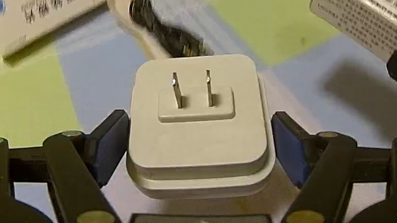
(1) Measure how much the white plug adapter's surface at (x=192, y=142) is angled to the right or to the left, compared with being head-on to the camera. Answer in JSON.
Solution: {"direction": "left", "degrees": 7}
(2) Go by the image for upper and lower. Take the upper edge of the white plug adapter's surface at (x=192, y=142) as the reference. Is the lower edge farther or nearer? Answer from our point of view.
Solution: nearer
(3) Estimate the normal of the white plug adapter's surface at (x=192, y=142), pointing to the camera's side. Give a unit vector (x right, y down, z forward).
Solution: (-0.09, -0.61, -0.79)
